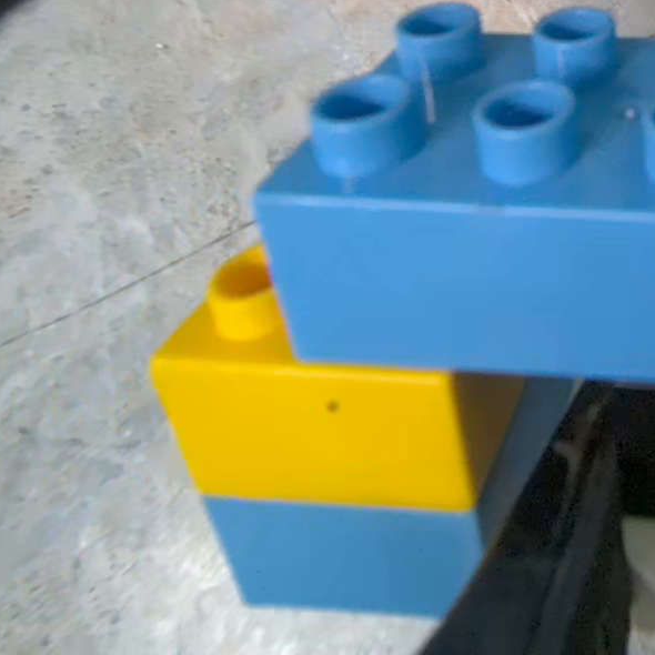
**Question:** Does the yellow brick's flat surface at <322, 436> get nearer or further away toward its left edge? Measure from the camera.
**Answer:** Further away

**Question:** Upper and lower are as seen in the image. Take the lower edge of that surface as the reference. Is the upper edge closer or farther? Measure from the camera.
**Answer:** Closer

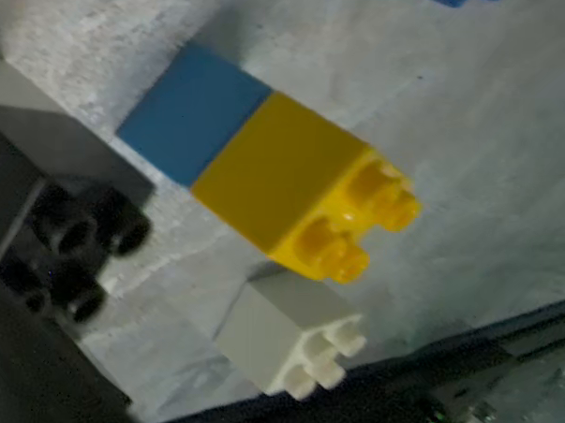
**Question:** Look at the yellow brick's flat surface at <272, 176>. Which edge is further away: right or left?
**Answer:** The left edge

